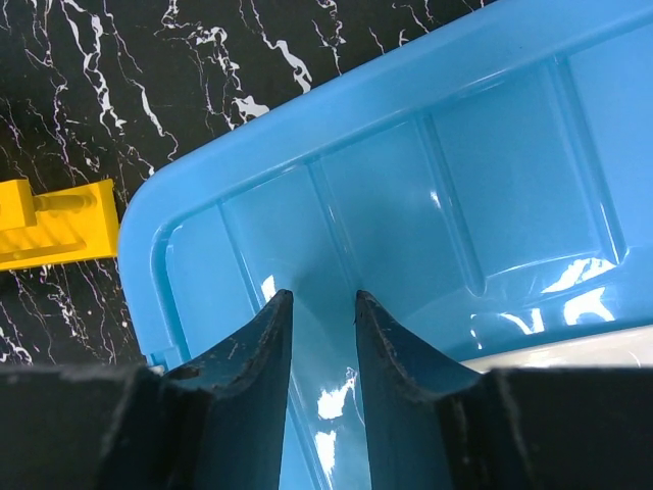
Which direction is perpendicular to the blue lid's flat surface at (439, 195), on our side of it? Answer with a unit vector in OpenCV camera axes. [-0.30, 0.17, -0.94]
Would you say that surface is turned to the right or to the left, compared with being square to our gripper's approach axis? to the left
